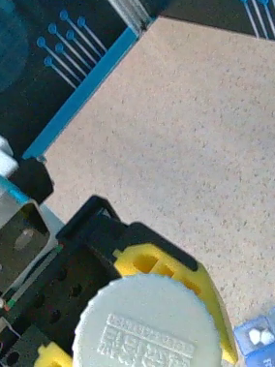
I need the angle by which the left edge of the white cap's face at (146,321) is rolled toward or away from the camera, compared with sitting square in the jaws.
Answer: toward the camera by 1°
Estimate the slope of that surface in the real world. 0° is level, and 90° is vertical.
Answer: 34°
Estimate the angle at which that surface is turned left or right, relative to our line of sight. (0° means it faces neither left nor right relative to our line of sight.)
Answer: right by 4°
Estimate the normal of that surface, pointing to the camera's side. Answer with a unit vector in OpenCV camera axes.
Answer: (0.05, -0.42, -0.90)
